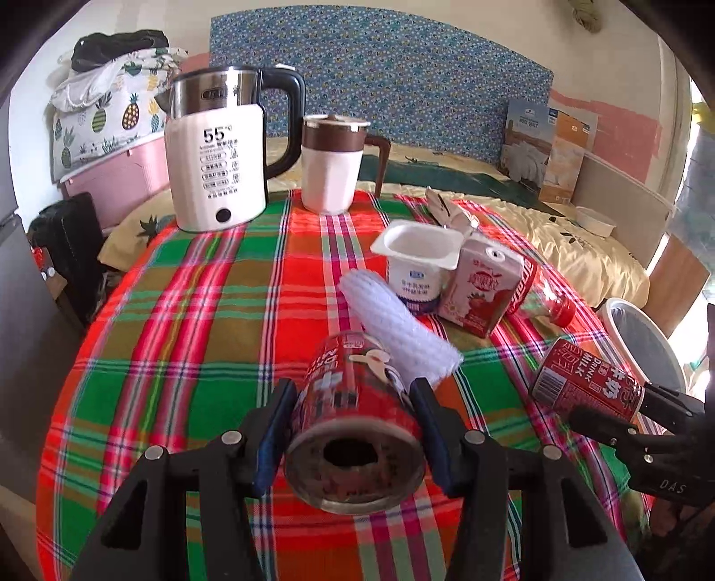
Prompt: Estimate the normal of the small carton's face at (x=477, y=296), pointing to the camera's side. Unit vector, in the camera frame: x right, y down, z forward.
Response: [-0.49, 0.58, -0.65]

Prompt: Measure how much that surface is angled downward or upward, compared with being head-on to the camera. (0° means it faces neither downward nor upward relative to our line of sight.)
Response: 37° down

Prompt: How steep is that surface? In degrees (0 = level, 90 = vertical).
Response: 84°

